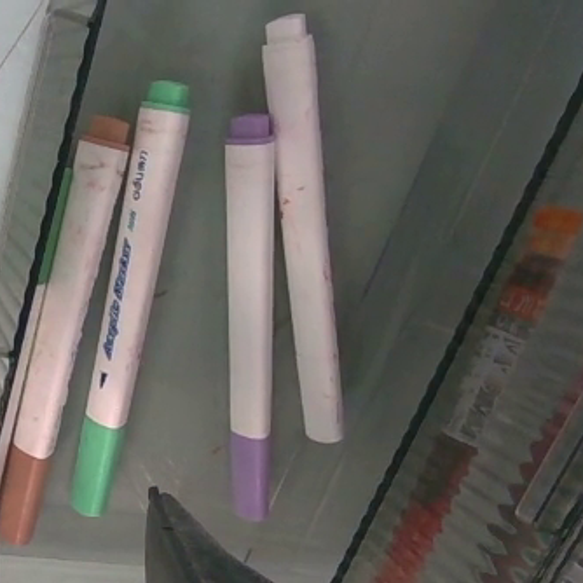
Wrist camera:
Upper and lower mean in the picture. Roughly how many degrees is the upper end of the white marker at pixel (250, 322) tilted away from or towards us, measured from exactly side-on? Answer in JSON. {"direction": "towards", "degrees": 19}
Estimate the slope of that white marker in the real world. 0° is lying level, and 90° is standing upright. 1 degree
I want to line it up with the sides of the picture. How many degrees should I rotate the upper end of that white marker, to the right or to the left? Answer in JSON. {"turn": "none", "degrees": 0}
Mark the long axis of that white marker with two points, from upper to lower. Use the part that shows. (250, 114) and (249, 519)
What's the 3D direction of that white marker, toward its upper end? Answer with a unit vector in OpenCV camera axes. (0.01, -0.96, -0.27)
